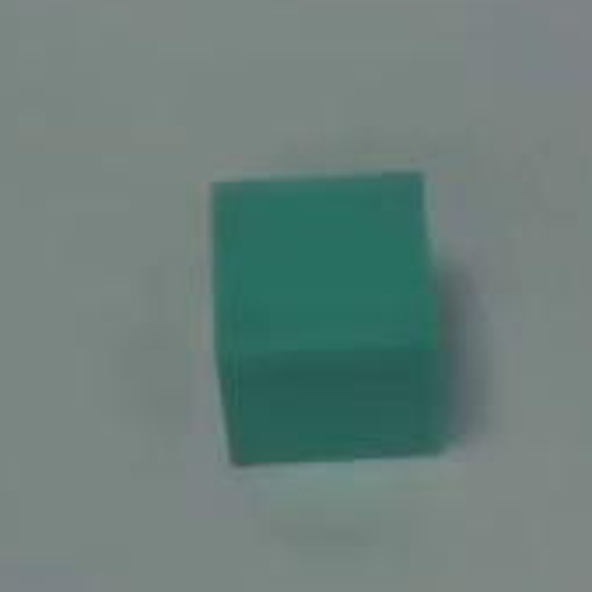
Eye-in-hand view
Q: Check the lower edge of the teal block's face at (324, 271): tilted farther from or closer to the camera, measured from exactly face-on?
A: Closer to the camera.
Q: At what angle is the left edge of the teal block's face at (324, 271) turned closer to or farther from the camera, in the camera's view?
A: Farther from the camera by 3 deg.
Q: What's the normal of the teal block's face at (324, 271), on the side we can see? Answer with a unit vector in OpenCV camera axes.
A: x=-0.05, y=-0.59, z=-0.81
